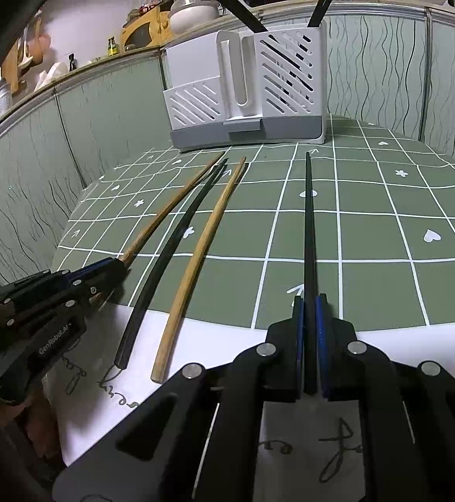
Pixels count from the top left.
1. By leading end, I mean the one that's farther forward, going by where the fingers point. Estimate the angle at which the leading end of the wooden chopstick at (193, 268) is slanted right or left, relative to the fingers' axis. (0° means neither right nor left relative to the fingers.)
2° right
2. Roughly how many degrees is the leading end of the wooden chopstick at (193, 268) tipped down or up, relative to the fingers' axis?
32° up
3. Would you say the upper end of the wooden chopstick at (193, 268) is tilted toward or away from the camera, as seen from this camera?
away
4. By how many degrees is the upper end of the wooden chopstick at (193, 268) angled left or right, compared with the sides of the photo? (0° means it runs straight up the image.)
22° right
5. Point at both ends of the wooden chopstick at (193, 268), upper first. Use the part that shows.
(246, 158) and (157, 382)
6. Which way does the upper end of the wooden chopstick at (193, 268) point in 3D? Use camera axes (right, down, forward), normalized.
(0.26, -0.74, 0.63)
